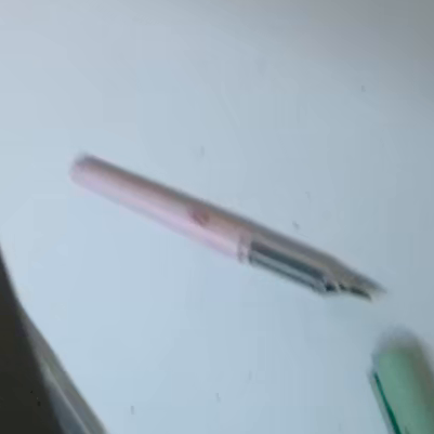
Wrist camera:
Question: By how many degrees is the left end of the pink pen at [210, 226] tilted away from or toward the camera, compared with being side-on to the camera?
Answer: Away by 19°

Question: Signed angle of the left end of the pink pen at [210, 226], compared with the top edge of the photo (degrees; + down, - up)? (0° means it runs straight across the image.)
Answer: -24

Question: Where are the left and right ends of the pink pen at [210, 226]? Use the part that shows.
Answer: [72, 165] and [375, 298]

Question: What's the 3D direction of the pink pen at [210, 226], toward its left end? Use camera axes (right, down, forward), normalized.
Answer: x=-0.90, y=-0.29, z=0.32

